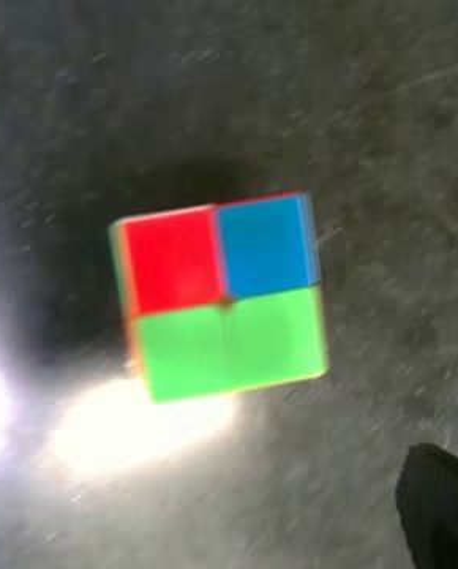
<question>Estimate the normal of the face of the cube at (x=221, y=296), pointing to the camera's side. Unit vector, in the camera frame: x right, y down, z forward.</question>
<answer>(0.22, 0.12, -0.97)</answer>
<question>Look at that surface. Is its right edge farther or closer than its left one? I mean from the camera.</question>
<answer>farther</answer>
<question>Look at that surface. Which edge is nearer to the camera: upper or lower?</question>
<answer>the upper edge</answer>
